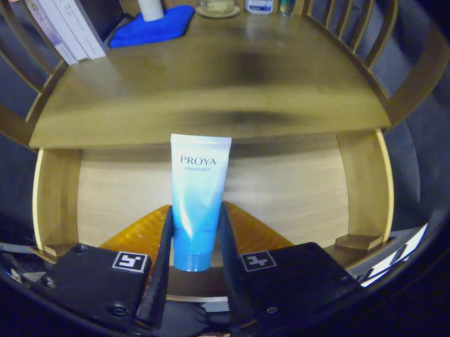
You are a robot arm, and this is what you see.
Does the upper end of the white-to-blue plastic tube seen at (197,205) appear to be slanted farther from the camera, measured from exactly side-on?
nope
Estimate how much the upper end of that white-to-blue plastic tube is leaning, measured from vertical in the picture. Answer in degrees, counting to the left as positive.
-5
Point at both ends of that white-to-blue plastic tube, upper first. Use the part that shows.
(203,135) and (191,271)
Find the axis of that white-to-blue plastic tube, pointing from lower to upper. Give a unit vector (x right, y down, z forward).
[0.07, -0.99, -0.10]
